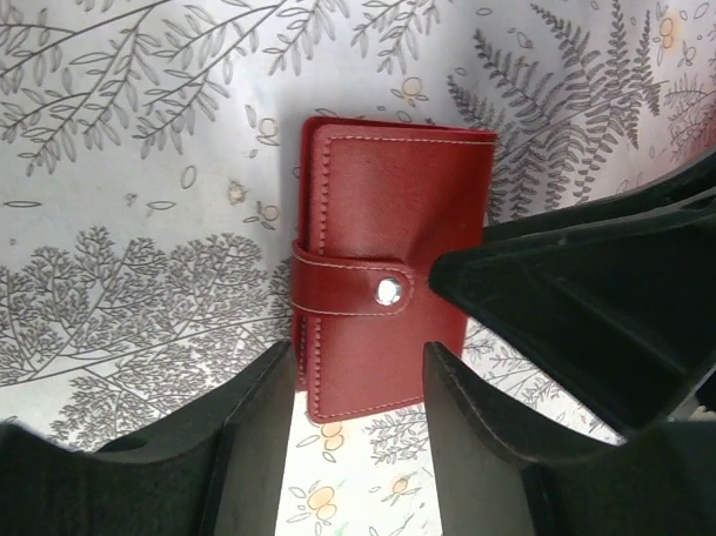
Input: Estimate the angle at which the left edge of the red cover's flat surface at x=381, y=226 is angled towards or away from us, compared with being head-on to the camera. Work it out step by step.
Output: Normal (right, down, forward): (0.40, 0.31, -0.86)
Result: 27 deg towards
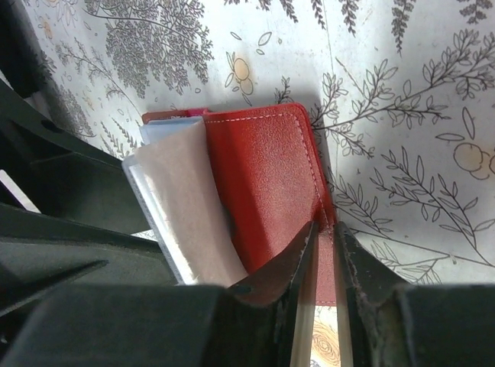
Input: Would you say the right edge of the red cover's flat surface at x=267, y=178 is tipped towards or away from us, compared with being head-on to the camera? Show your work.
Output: Normal (right, down, forward): (-0.60, 0.42, -0.68)
Result: towards
